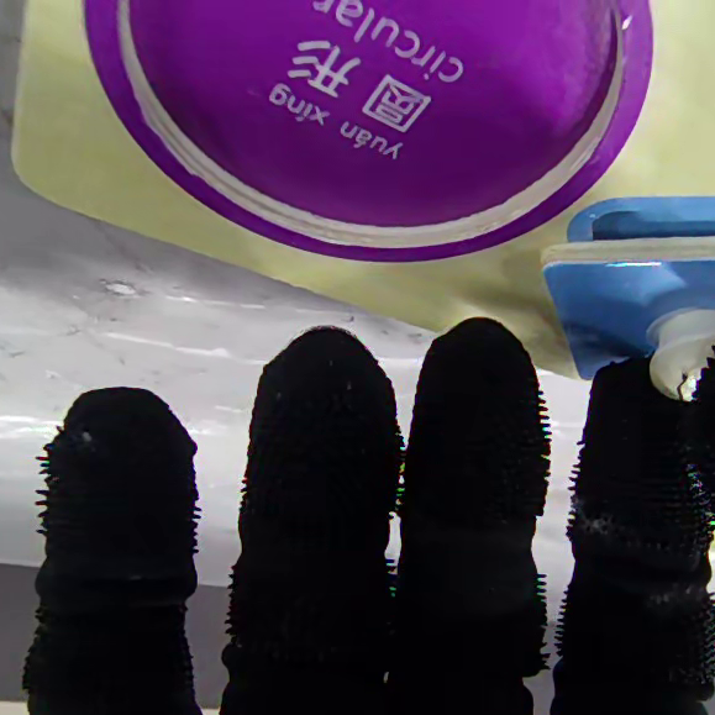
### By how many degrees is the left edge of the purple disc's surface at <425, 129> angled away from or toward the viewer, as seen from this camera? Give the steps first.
Normal (right, down, forward): x=-0.06, y=0.89, z=-0.46
Result: away by 2°

